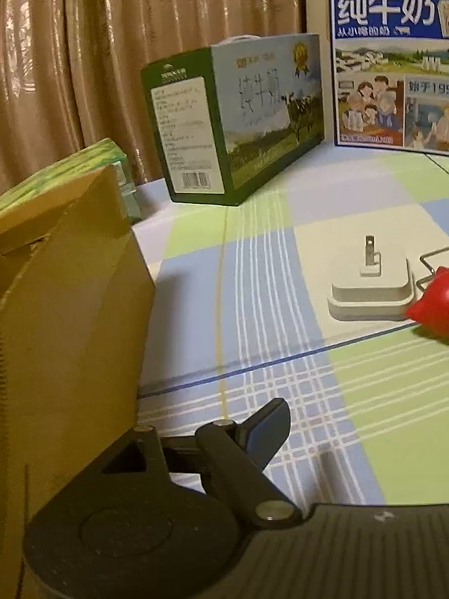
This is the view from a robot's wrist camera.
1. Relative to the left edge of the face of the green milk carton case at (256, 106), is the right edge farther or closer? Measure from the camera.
farther
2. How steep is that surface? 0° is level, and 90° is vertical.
90°
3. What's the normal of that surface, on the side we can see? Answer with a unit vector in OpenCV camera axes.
x=0.78, y=0.17, z=-0.60
